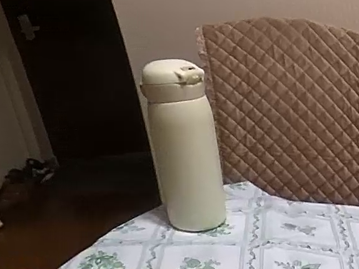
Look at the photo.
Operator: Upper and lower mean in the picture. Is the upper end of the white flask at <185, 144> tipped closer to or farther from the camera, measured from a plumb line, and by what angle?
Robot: closer by 1°
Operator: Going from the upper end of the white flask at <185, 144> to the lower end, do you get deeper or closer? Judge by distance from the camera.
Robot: deeper
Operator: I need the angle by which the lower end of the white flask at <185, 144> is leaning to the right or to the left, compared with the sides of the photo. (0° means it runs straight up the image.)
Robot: right by 7°
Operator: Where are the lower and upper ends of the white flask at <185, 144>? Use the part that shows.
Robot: <193, 231> and <172, 58>
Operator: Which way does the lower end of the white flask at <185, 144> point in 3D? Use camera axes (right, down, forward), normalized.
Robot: [0.08, 0.95, 0.29]
